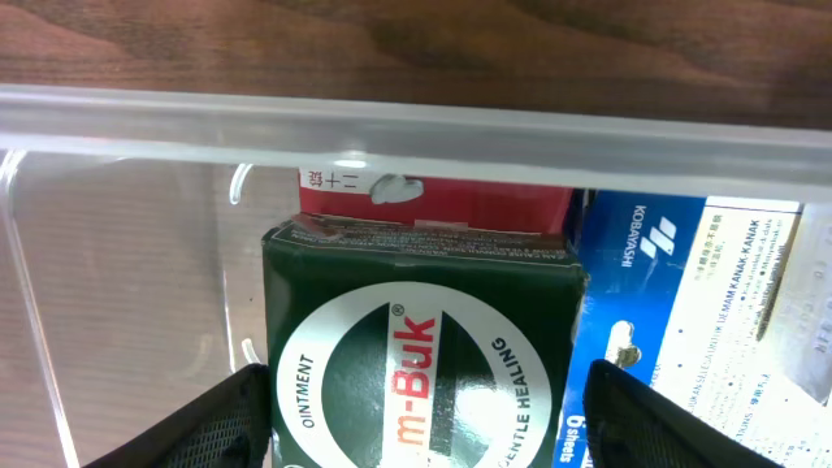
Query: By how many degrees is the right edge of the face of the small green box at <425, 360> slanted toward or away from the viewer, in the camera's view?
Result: toward the viewer by 4 degrees
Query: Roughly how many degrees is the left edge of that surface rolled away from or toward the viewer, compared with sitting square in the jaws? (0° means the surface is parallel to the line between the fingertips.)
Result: away from the viewer by 4 degrees
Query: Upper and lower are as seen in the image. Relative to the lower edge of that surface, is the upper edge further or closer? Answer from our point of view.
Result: closer
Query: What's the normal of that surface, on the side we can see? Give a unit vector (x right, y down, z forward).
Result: x=-0.08, y=0.26, z=-0.96
